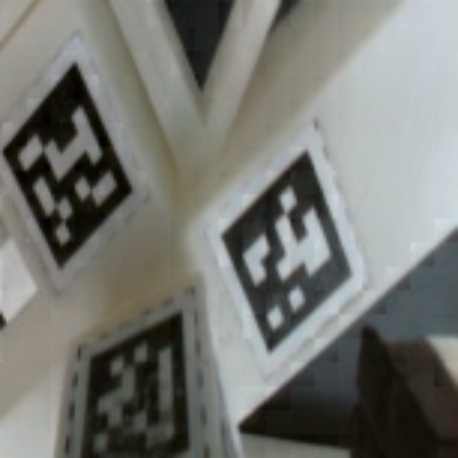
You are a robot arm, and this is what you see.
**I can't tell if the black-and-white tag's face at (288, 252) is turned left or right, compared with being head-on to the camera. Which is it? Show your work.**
Normal (right, down, forward): [0.13, 0.47, -0.87]
Result: right

